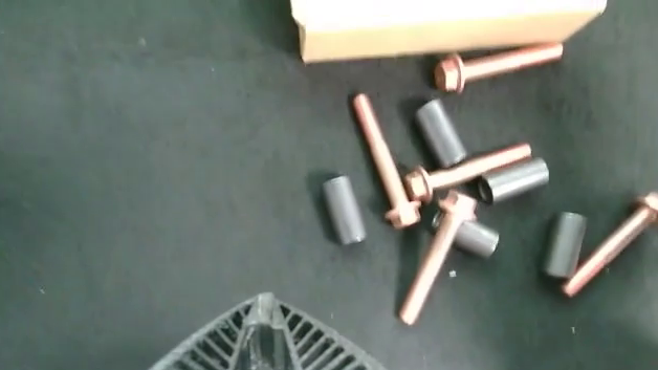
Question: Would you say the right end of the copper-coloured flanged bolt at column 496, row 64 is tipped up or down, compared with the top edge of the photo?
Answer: Up

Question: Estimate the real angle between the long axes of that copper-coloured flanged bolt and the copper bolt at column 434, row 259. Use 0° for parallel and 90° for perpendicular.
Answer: 57 deg

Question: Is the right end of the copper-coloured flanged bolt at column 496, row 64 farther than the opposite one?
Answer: Yes

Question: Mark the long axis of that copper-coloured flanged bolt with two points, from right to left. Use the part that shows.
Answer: column 563, row 48 and column 435, row 78

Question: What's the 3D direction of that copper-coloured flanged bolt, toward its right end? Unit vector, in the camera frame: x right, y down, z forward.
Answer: [0.95, -0.25, 0.21]

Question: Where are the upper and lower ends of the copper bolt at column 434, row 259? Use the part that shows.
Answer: column 465, row 195 and column 403, row 322

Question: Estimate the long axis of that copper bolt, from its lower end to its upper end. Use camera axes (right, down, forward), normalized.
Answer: [0.37, -0.92, -0.16]

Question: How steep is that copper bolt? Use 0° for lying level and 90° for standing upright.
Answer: 19 deg

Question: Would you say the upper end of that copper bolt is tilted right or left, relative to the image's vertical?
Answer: Right

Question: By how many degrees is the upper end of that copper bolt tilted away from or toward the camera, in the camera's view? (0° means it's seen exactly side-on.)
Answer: Toward by 12 deg

